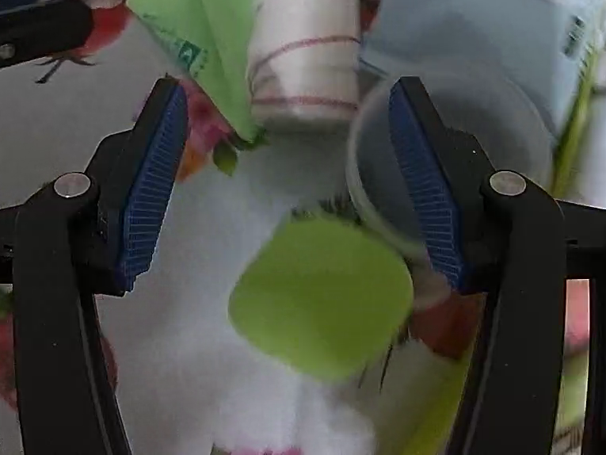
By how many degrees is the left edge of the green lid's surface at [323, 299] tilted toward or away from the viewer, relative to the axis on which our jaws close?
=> 3° away from the viewer
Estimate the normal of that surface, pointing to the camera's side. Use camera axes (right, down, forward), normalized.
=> (-0.02, -0.12, -0.99)
